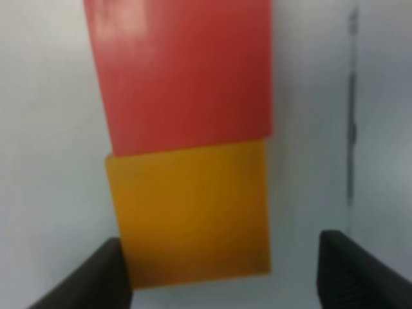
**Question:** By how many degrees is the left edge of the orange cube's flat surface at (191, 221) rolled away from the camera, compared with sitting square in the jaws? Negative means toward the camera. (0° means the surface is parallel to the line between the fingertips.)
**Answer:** 2

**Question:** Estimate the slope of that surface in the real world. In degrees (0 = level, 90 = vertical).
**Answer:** 4°

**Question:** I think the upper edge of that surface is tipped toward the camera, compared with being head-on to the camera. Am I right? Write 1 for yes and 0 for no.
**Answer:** 1

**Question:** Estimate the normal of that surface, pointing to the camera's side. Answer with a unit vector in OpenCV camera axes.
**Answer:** (0.00, 0.32, -0.95)

